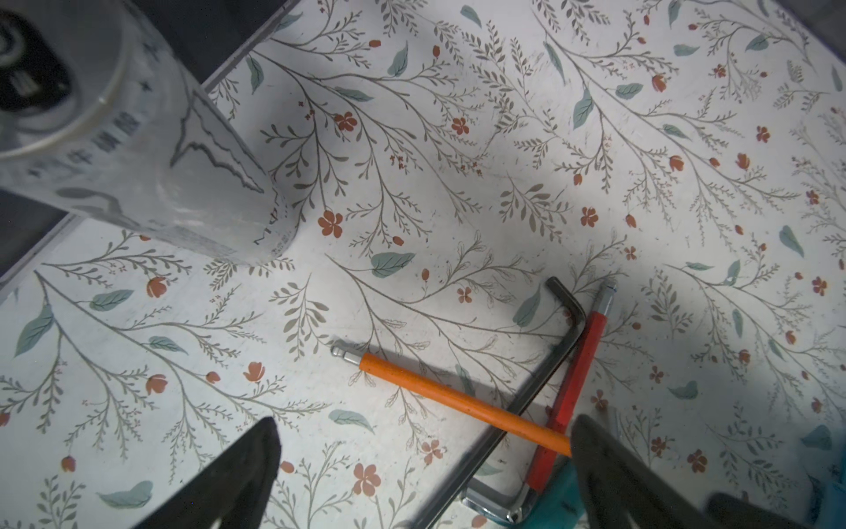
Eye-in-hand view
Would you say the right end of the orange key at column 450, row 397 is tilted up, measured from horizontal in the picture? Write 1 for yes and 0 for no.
0

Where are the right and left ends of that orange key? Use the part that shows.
column 571, row 448 and column 346, row 354

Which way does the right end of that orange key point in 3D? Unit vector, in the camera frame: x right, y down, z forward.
x=0.93, y=0.37, z=0.00

